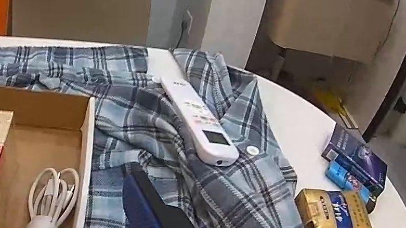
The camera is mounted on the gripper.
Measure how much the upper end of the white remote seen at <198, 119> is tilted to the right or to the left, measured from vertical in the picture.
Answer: Left by 32 degrees.
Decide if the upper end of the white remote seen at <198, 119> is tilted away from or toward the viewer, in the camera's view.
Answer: Away.
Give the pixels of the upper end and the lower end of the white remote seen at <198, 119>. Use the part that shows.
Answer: <168, 73> and <226, 167>
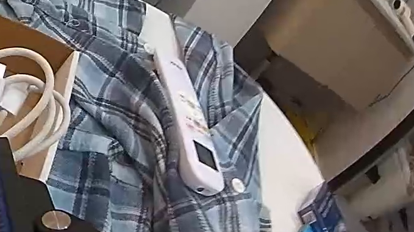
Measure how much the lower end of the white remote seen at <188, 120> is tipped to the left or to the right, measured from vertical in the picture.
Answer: Right by 15 degrees.
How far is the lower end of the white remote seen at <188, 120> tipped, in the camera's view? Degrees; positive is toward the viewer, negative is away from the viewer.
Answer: 44
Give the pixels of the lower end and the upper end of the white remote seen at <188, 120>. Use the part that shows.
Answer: <206, 197> and <165, 45>
